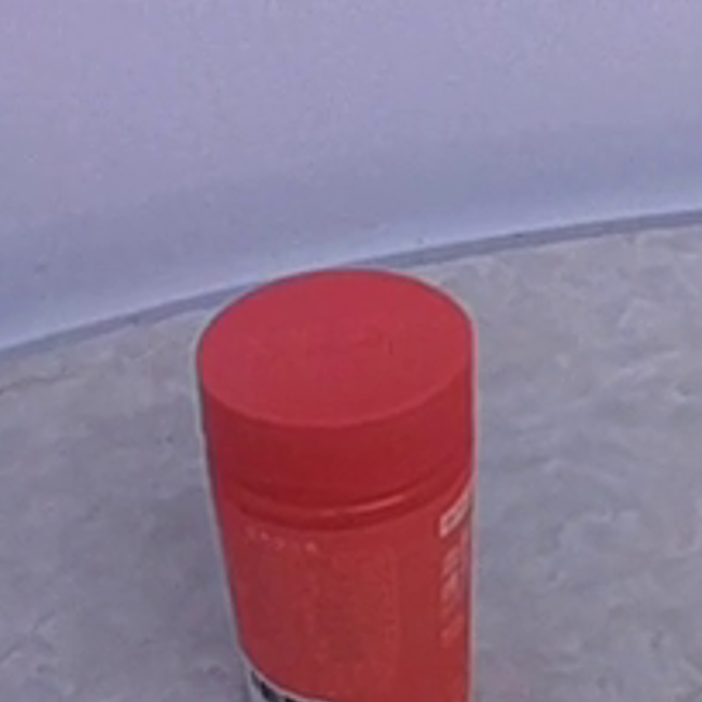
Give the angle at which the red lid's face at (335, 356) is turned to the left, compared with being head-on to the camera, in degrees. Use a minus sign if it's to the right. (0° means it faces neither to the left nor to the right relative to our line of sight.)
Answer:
6
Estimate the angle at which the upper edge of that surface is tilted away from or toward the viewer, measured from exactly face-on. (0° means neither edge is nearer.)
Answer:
53 degrees away
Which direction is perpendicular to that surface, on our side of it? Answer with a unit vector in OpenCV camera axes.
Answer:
[-0.05, -0.80, -0.60]
